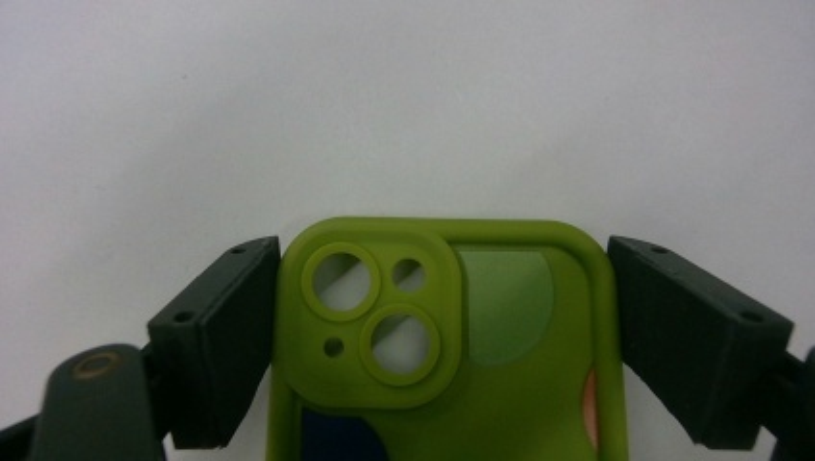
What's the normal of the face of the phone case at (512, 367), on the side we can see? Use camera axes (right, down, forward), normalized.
[0.02, -0.06, -1.00]

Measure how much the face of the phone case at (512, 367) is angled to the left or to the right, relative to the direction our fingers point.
1 deg right

